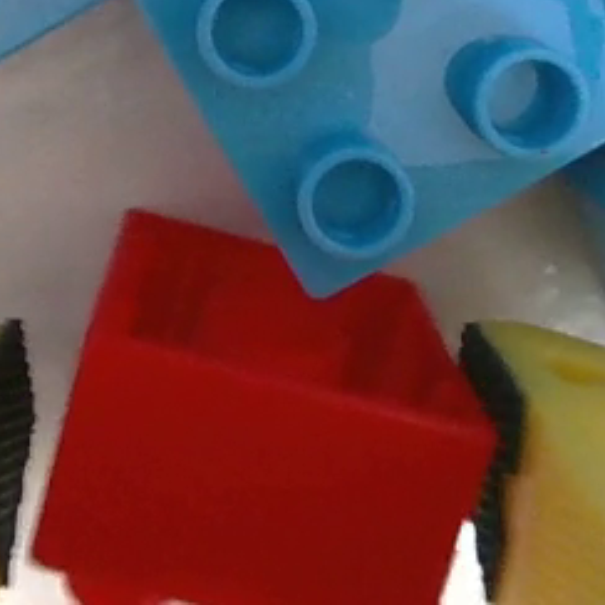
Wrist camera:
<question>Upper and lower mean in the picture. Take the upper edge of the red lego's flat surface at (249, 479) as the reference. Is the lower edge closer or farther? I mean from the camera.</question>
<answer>farther</answer>
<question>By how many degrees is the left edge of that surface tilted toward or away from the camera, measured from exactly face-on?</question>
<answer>0 degrees</answer>
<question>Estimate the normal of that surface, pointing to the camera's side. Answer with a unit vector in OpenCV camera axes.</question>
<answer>x=0.05, y=0.41, z=-0.91</answer>
